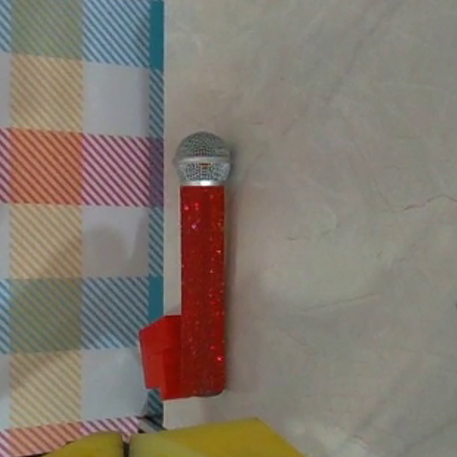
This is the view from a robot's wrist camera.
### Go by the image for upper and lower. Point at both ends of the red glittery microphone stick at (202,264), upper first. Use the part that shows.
(202,133) and (202,396)

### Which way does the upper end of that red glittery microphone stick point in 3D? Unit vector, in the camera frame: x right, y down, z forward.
(0.00, -0.99, -0.10)

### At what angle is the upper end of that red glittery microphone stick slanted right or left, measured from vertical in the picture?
0 degrees.

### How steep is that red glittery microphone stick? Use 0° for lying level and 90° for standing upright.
3 degrees.

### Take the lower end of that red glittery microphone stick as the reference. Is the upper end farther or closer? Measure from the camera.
Closer.

